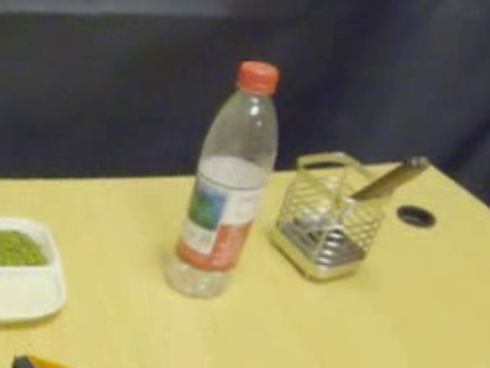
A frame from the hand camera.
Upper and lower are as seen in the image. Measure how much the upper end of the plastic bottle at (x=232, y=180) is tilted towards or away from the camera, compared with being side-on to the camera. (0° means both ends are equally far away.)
18 degrees towards the camera
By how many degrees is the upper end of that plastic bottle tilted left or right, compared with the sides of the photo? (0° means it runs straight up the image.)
16 degrees right
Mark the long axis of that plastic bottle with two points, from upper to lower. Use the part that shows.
(x=260, y=61) and (x=192, y=296)
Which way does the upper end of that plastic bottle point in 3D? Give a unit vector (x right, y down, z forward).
(0.24, -0.92, -0.30)
